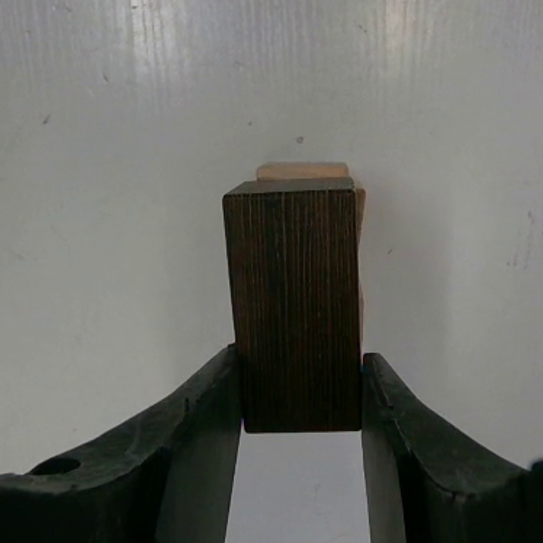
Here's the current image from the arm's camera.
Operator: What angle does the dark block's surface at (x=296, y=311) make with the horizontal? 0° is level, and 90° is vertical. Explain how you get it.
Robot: Normal (right, down, forward): [-0.10, 0.21, -0.97]
Up: [-0.10, 0.27, -0.96]
Result: 3°
